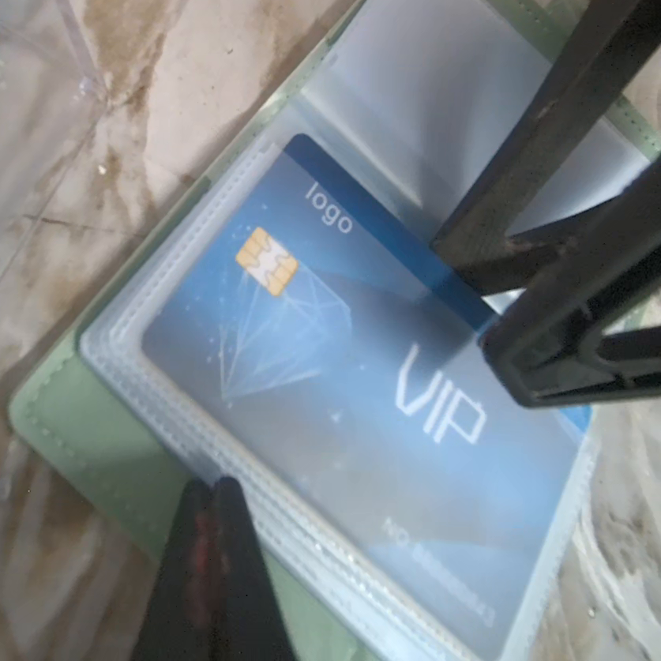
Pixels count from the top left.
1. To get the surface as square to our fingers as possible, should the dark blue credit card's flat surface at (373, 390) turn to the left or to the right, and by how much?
turn it 18 deg to the left
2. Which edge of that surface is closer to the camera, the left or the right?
the left edge
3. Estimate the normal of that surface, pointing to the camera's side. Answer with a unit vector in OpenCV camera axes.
(0.45, -0.04, -0.89)
